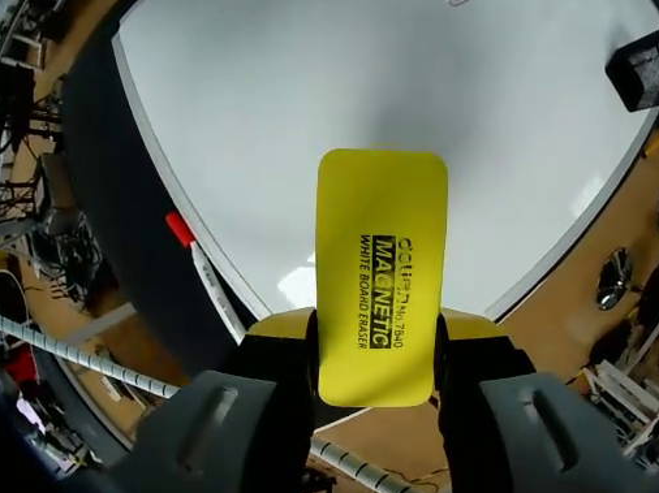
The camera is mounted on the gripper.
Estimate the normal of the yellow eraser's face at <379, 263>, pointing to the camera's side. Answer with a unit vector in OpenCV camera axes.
[-0.10, 0.02, -1.00]
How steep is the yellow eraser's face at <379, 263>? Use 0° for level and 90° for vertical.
12°
